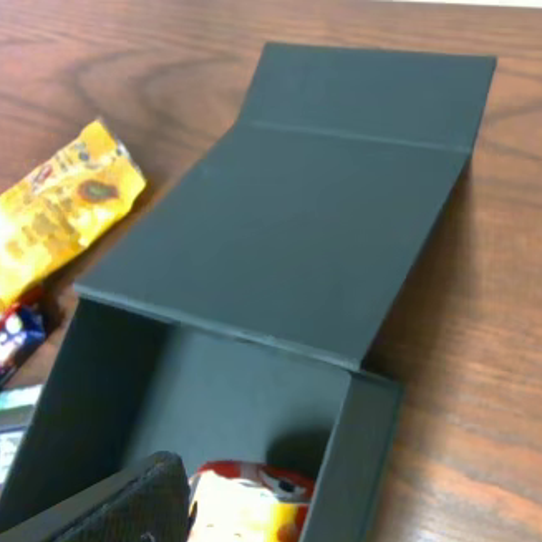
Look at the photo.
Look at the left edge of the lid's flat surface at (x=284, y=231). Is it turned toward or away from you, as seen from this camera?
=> Away.
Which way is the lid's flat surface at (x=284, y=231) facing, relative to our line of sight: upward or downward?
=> Up.
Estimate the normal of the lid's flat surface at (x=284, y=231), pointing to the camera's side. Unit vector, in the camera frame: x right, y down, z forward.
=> [-0.33, -0.66, -0.68]
